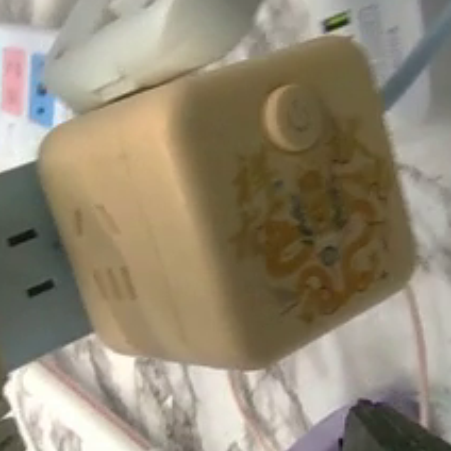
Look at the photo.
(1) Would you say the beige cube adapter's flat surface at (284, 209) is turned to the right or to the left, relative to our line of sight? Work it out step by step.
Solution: Normal (right, down, forward): (0.57, -0.04, -0.82)
Result: right
